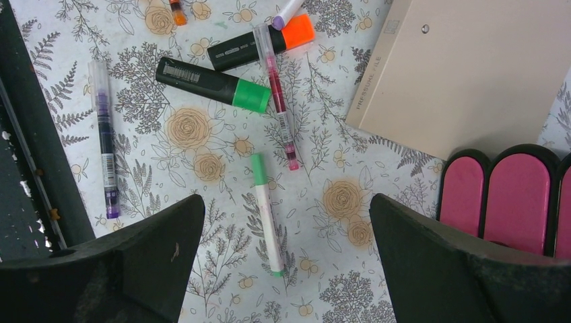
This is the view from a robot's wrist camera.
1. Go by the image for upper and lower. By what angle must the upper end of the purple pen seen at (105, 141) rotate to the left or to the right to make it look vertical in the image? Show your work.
Ends: upper (97, 61); lower (114, 218)
Result: turn it 6° to the right
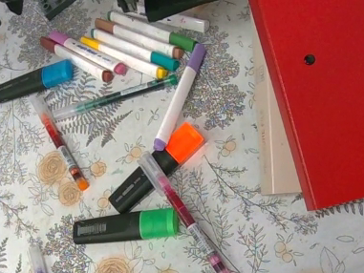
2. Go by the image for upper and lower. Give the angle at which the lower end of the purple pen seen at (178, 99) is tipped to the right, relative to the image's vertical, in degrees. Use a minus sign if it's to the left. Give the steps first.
Ends: lower (157, 150); upper (202, 44)
Result: -23
